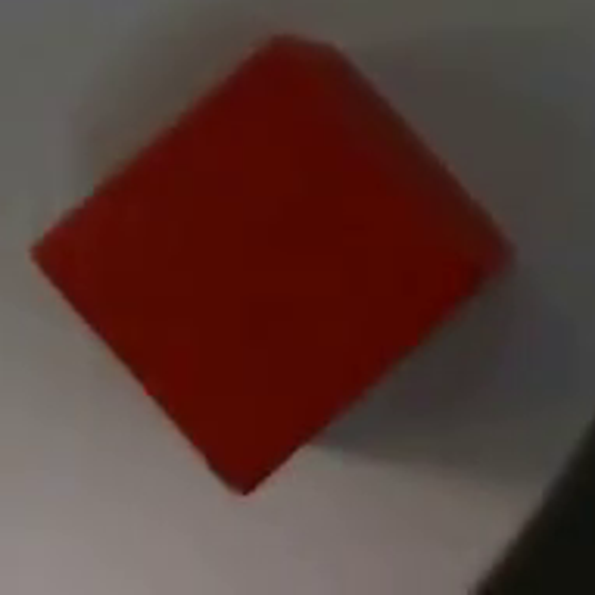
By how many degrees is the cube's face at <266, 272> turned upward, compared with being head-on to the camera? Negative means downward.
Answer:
1
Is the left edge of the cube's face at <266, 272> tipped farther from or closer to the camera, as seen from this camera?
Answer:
farther from the camera
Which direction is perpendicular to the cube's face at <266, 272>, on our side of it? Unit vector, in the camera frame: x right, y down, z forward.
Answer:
(-0.22, 0.00, -0.97)
